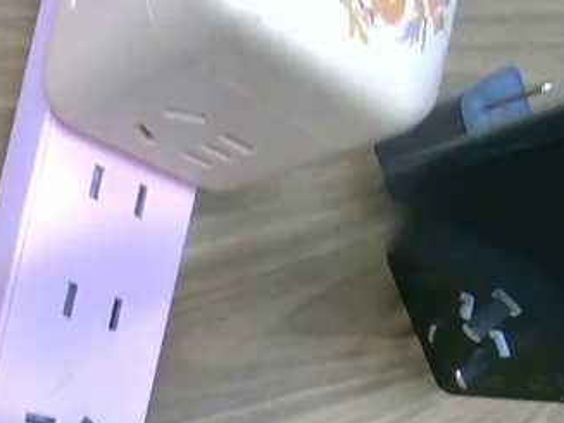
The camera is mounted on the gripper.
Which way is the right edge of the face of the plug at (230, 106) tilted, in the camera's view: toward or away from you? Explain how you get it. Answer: Normal (right, down, forward): x=-0.16, y=0.92, z=-0.36
Result: Toward
